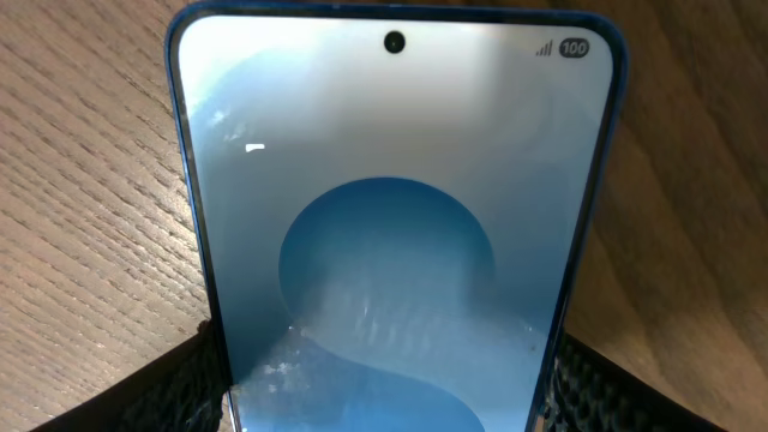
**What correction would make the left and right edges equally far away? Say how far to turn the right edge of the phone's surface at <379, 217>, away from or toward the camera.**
Turn it away from the camera by 3 deg.

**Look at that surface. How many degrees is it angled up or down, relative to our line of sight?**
Down by 22 deg.

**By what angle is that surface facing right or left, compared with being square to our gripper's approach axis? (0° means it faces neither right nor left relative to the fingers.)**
Left by 1 deg.

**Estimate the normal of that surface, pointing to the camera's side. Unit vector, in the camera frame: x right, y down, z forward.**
[-0.03, 0.37, -0.93]

